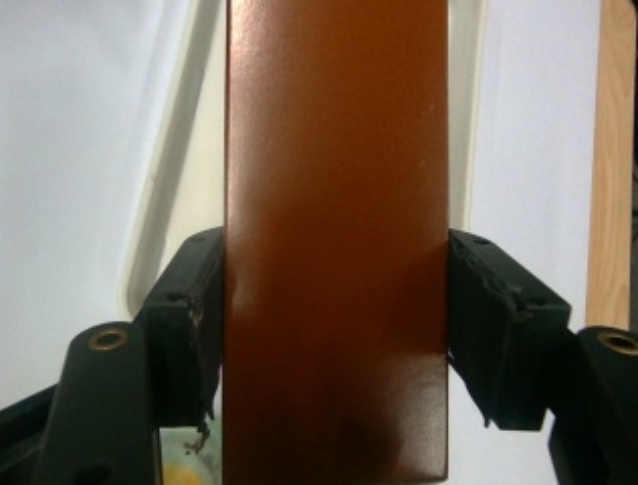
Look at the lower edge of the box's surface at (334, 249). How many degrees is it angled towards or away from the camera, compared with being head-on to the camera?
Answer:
1° towards.
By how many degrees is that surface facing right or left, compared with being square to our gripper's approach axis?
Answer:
3° right.
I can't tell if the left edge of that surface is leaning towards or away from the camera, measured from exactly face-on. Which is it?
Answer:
Towards.
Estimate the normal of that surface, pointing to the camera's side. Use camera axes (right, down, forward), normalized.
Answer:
(0.12, -0.03, -0.99)
